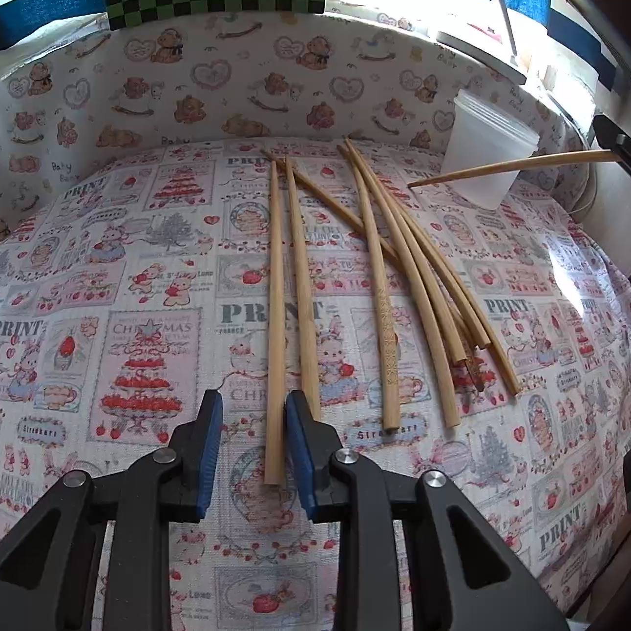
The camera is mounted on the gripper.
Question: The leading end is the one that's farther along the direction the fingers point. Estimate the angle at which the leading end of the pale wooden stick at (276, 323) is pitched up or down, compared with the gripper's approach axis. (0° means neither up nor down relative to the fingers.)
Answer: 43° up

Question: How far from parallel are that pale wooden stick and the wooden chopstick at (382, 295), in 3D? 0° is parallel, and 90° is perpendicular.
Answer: 5°

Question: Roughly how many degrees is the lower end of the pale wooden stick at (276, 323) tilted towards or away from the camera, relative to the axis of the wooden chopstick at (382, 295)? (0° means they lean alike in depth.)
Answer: 2° towards

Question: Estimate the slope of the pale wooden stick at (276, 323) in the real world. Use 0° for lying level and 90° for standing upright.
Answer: 1°

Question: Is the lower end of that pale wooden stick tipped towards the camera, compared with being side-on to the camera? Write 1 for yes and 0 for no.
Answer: 1

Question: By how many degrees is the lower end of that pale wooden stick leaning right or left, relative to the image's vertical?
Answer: 0°

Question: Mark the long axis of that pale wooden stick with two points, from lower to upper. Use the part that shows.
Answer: (273, 484) and (274, 162)

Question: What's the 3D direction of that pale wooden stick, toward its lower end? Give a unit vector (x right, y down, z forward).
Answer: x=0.07, y=0.83, z=-0.55

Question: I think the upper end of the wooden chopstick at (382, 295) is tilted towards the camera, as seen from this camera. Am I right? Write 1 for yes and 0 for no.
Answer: 0

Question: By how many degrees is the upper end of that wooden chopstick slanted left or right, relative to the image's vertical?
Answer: 8° left

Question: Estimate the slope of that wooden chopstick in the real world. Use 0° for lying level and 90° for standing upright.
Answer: 2°

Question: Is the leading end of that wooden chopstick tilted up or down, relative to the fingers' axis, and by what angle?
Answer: 45° up

